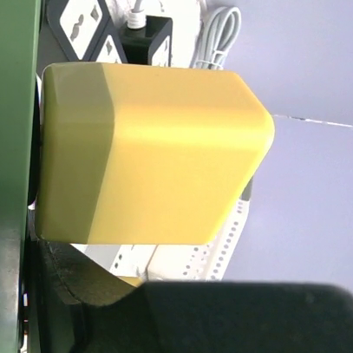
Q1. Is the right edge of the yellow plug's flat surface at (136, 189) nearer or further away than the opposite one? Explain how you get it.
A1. Normal (right, down, forward): (0.27, 0.66, -0.70)
Result: further away

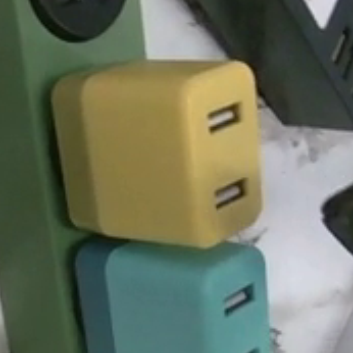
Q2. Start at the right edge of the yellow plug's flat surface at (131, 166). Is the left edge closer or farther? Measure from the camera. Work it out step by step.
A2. Normal (right, down, forward): (-0.59, 0.24, -0.77)
Result: farther

